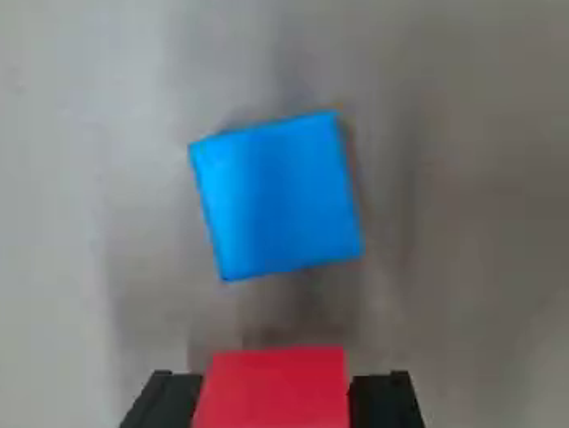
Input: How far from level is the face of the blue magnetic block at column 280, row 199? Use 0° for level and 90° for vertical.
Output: 1°.
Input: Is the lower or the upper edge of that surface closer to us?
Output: Upper.
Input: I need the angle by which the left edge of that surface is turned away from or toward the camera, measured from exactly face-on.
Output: Away by 3°.
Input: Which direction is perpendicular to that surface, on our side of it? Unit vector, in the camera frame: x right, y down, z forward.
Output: x=-0.05, y=0.17, z=-0.98
